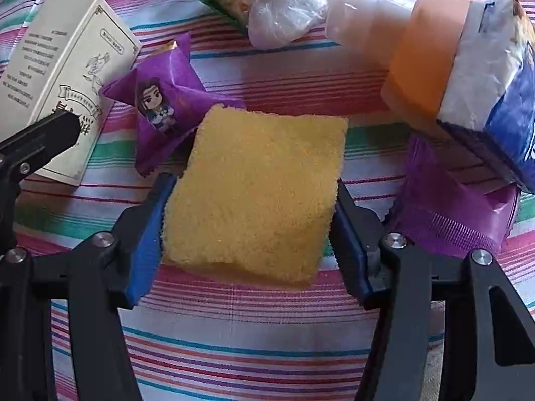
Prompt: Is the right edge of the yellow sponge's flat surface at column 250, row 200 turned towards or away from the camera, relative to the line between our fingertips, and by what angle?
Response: towards by 3°

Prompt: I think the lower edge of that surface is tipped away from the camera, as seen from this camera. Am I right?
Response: no

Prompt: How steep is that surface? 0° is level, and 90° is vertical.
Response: 16°

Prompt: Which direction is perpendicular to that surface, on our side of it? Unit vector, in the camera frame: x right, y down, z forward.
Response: x=0.01, y=-0.28, z=-0.96

